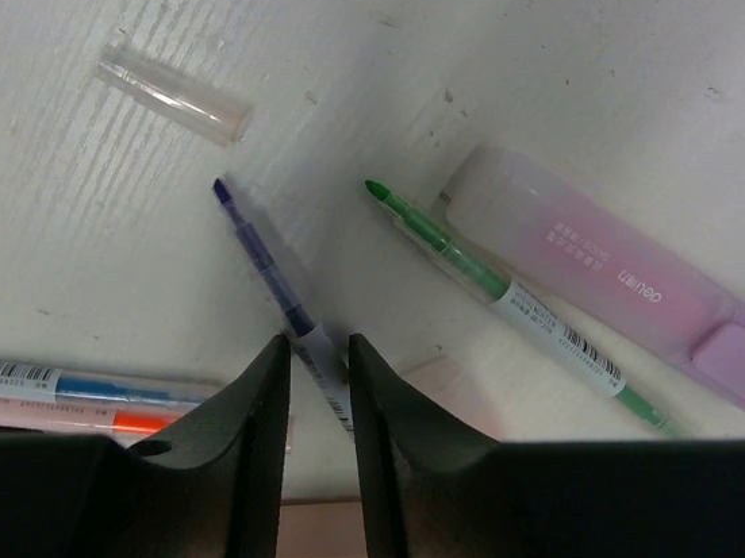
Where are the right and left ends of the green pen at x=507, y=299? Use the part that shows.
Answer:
x=681, y=439 and x=364, y=184
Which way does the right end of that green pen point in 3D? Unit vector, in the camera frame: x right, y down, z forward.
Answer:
[0.76, 0.57, 0.32]
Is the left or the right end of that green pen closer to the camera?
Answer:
left
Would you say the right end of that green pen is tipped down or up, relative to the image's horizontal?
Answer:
down
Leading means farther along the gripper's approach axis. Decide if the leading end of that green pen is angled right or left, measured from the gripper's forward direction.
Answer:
left
